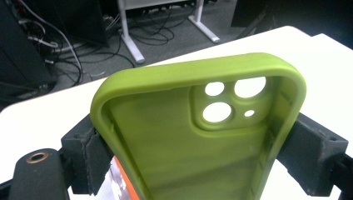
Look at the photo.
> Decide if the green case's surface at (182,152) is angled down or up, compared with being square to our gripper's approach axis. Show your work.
Normal (right, down, forward): (0.05, 0.54, -0.84)
Fingers: (0.00, -0.30, 0.95)
Result: down
